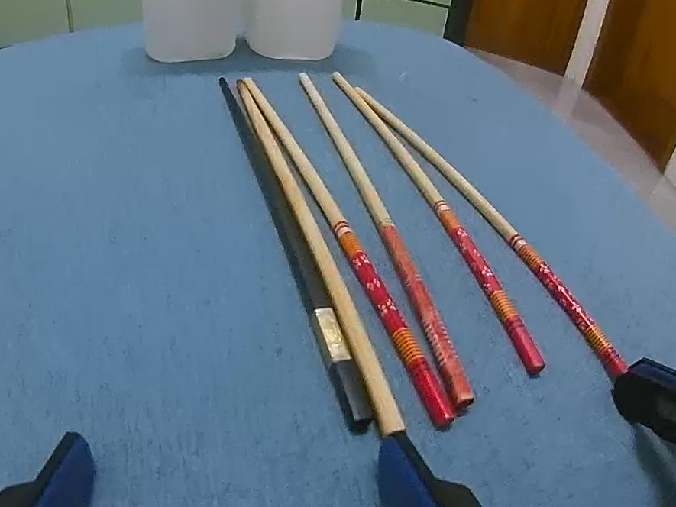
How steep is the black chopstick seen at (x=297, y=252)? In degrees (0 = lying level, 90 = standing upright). 1°
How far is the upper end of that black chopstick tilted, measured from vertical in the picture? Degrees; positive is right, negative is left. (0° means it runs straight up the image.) -22
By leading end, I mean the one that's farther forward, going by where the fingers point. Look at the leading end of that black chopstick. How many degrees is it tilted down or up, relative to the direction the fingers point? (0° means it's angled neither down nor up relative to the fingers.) 35° up
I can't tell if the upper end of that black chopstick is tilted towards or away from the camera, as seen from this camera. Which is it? away from the camera
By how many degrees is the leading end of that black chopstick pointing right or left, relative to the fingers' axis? 12° left
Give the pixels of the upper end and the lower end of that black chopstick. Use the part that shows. (x=220, y=77) and (x=364, y=432)
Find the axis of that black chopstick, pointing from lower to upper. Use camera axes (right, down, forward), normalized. [-0.32, -0.66, 0.68]
